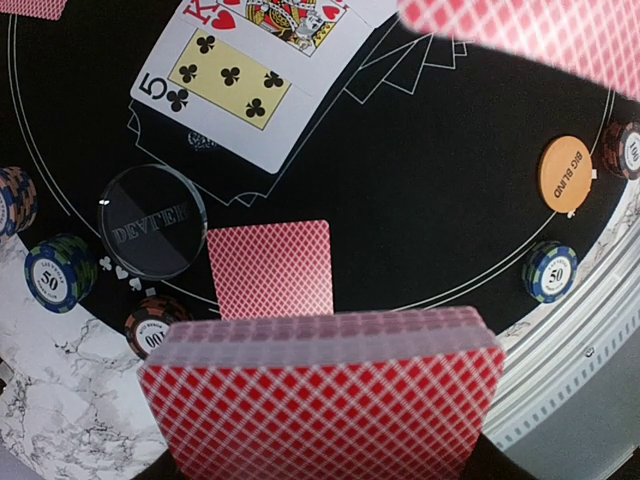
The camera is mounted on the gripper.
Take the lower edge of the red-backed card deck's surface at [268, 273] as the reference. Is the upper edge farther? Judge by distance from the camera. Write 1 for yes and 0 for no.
0

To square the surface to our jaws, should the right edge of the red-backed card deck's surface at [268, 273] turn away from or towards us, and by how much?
turn it 6° towards us

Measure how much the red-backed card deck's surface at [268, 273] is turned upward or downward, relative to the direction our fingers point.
6° upward

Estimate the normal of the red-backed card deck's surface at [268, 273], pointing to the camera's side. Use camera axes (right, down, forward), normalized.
(0.08, 0.30, -0.95)

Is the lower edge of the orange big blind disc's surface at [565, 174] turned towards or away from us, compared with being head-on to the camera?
away from us

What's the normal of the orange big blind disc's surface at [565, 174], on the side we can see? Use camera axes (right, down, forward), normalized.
(0.05, 0.28, -0.96)

